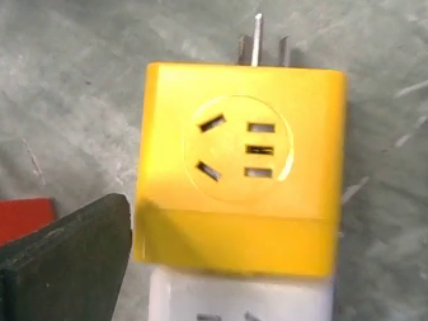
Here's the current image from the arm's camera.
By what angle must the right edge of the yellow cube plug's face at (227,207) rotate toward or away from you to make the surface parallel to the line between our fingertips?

turn it 4 degrees away from me

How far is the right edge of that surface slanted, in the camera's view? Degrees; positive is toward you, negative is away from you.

13

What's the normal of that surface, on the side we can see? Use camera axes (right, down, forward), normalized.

[-0.25, 0.00, -0.97]

